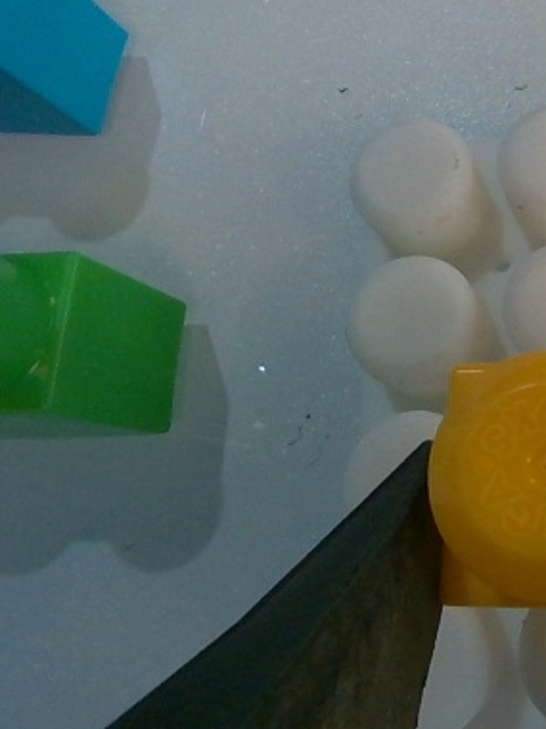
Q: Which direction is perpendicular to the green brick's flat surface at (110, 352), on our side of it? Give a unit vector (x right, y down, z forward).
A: x=0.91, y=0.00, z=-0.40
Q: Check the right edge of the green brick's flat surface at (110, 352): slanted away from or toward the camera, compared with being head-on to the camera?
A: Away.
